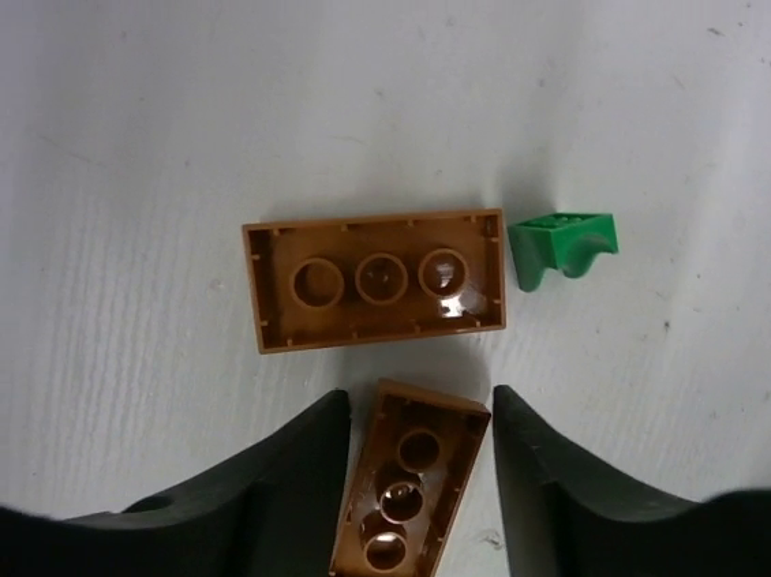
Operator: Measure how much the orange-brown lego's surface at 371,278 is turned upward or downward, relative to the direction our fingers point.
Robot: Up by 38°.
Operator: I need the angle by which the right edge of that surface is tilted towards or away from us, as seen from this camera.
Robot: Away by 5°.
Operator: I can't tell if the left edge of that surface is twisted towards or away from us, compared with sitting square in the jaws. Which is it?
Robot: Towards.
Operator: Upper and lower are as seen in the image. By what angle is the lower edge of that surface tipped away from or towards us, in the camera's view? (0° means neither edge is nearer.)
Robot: Away by 6°.
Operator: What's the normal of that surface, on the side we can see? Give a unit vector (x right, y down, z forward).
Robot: x=0.10, y=0.13, z=-0.99
